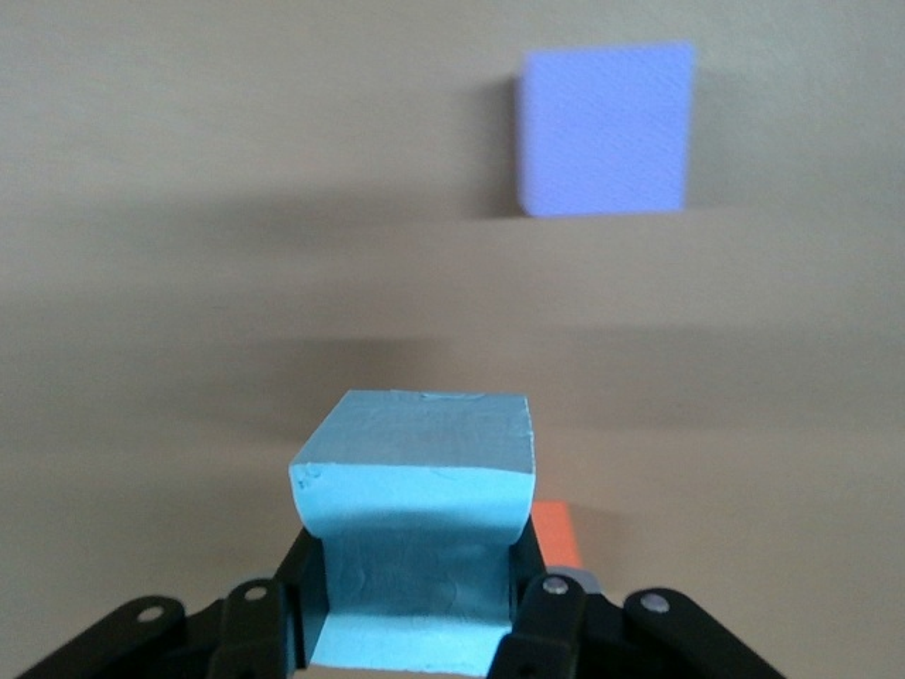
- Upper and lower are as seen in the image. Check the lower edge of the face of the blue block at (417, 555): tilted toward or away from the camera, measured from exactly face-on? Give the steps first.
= Normal (right, down, forward): (-0.06, 0.31, -0.95)
Result: Away
